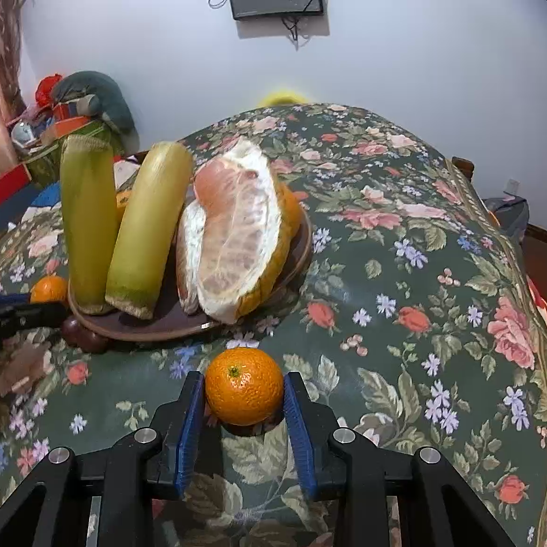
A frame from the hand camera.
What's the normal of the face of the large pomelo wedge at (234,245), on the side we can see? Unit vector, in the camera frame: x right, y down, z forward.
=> (-0.42, -0.33, -0.85)
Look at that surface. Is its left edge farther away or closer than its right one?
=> farther away
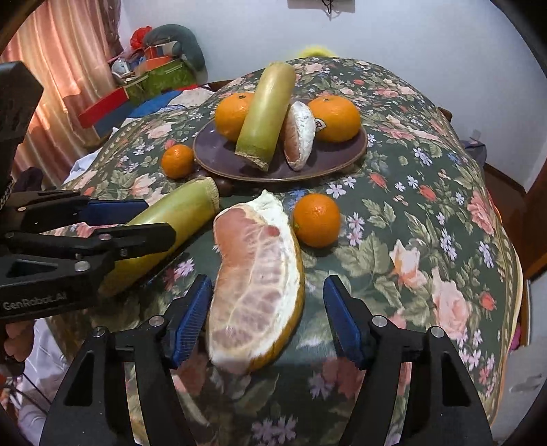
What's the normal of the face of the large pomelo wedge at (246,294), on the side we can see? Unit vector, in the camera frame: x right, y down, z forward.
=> (-0.25, -0.62, -0.75)
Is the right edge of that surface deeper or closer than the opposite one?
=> closer
